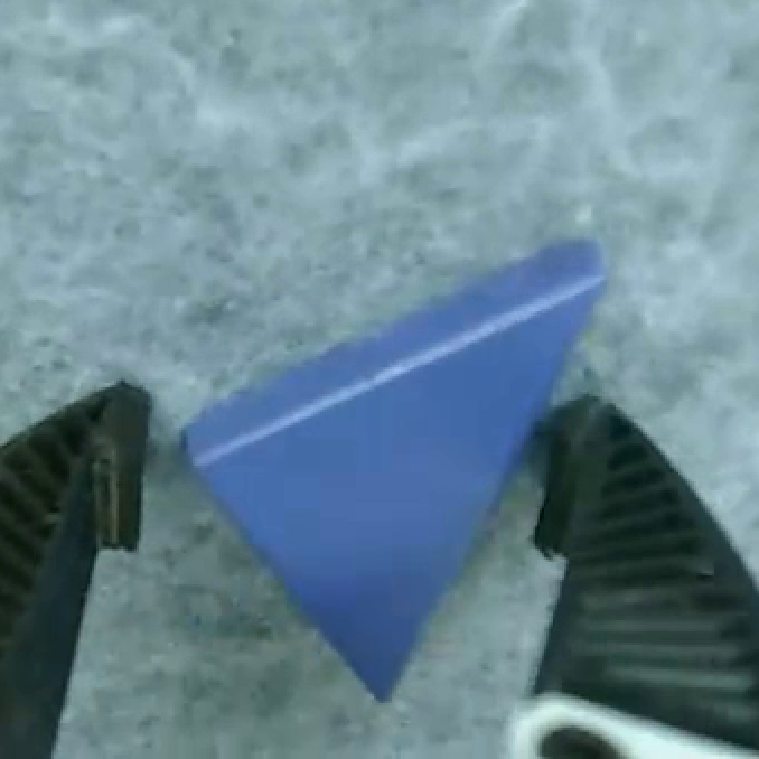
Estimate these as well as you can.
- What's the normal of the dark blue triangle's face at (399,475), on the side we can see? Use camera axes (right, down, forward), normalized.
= x=0.18, y=0.58, z=-0.80
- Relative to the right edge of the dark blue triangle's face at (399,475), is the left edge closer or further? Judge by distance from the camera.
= closer
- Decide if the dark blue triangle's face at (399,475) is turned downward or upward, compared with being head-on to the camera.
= downward
